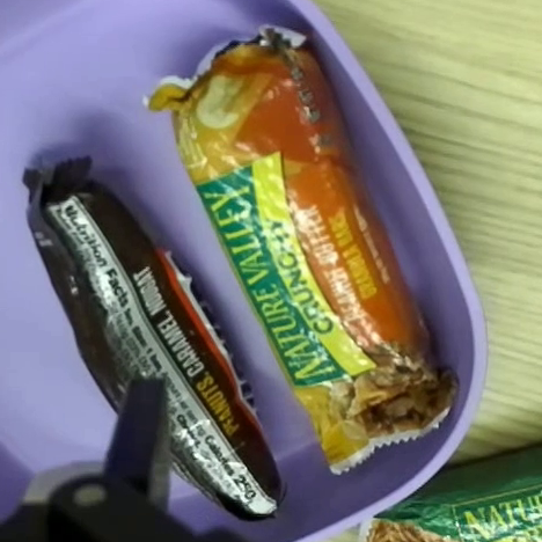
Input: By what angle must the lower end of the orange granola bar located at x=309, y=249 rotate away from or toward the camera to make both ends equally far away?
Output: Turn it toward the camera by 21°.
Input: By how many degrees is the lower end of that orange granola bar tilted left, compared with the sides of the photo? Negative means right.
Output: -24
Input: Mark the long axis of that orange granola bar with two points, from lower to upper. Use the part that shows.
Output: x=398, y=447 and x=219, y=48
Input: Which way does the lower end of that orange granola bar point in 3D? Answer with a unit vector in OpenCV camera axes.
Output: (0.40, 0.85, 0.34)
